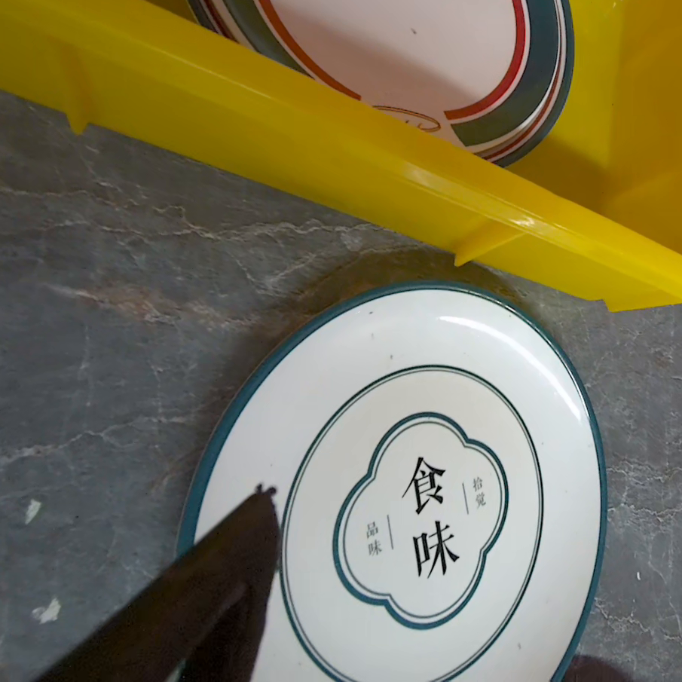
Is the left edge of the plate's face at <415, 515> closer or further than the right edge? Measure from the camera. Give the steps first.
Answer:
Normal (right, down, forward): [0.22, -0.07, -0.97]
Result: Closer.
